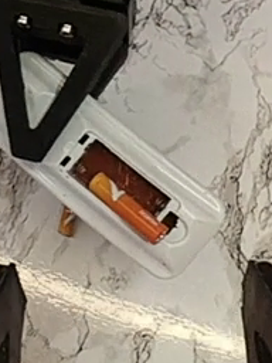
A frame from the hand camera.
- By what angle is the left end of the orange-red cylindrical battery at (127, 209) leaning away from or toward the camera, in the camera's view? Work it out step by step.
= Ends: left (93, 178); right (162, 239)
Axis, right to left (right, down, forward): (-0.74, -0.66, 0.13)
Result: 6° away from the camera.
